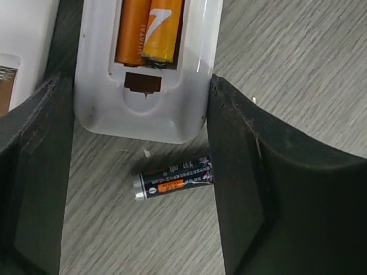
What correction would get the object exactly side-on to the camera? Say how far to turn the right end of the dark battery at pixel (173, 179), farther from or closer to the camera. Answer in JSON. {"turn": "closer", "degrees": 7}
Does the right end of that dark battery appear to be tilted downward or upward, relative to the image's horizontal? up
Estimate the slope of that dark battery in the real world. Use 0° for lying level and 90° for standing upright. 4°
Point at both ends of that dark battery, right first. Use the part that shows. (212, 169) and (133, 188)
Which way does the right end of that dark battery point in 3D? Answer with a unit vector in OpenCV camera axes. [0.96, -0.22, 0.17]
